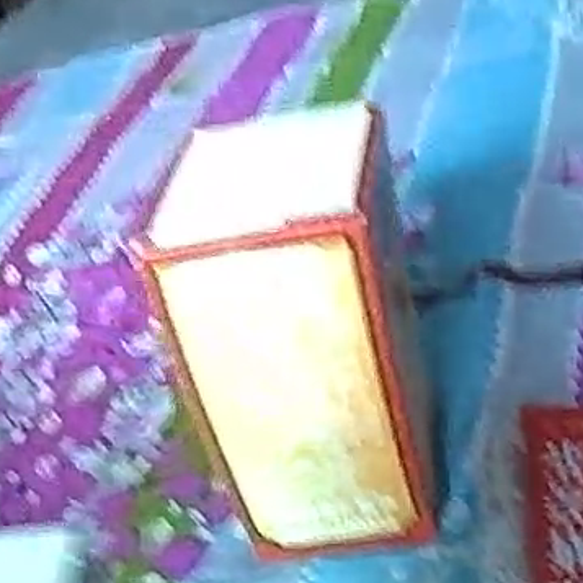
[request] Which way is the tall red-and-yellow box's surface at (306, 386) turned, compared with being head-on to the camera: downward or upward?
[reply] down
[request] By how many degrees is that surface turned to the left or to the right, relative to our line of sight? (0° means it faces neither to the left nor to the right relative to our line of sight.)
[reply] 7 degrees left
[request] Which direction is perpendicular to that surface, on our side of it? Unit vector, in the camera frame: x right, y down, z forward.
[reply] [-0.12, 0.58, -0.81]
